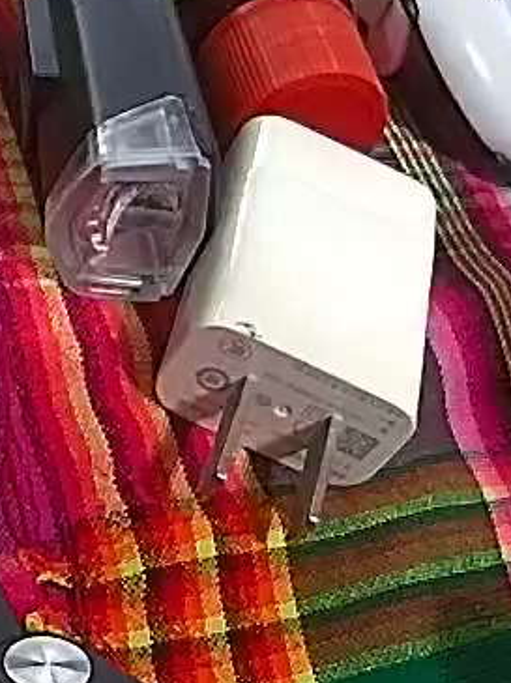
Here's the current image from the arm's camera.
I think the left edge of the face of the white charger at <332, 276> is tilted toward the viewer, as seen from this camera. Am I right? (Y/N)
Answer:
Y
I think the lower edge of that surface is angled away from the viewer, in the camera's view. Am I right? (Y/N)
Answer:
N
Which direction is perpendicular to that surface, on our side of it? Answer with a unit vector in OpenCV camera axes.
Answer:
x=0.43, y=-0.53, z=-0.73
